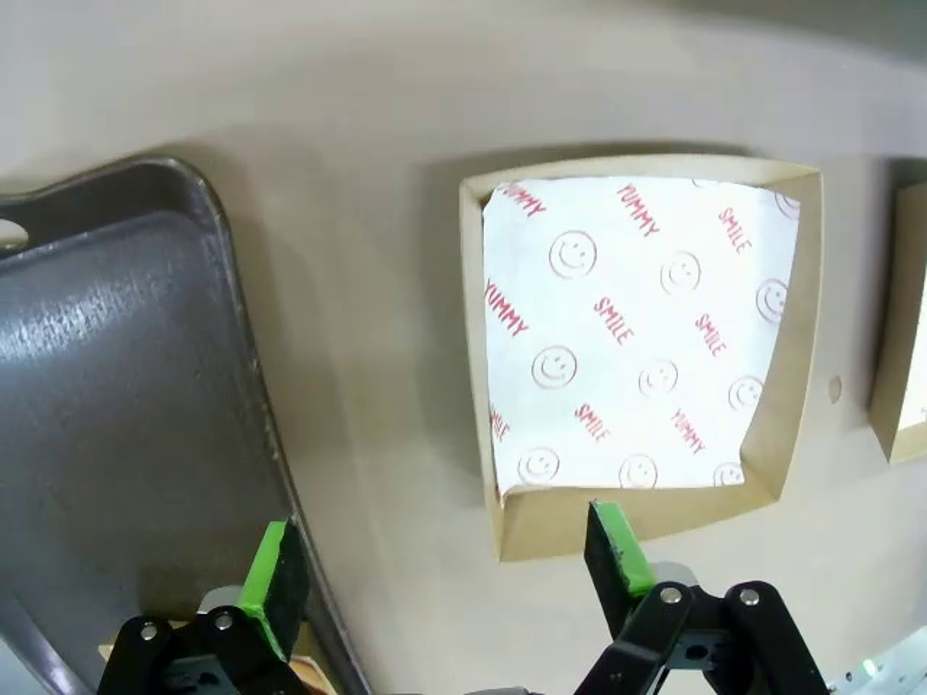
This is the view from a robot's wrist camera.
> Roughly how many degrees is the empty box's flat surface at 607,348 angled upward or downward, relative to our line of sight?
22° down
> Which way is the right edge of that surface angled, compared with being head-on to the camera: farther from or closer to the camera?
farther
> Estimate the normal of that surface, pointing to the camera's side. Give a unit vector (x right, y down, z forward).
(0.07, 0.35, -0.93)
